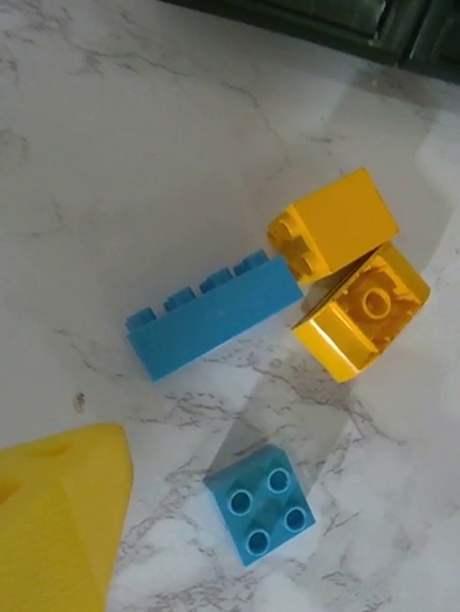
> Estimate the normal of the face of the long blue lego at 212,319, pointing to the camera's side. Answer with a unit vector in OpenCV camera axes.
[0.22, -0.13, -0.97]
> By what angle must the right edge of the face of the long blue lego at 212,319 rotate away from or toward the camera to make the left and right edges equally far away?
Turn it toward the camera by 11 degrees.
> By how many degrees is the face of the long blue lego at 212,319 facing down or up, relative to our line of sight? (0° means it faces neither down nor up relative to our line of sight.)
Up by 6 degrees.
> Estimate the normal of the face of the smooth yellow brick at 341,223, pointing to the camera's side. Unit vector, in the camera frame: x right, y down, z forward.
[0.23, -0.11, -0.97]
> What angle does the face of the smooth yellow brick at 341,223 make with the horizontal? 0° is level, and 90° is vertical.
0 degrees.
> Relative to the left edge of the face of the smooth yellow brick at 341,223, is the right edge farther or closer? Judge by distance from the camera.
Farther.
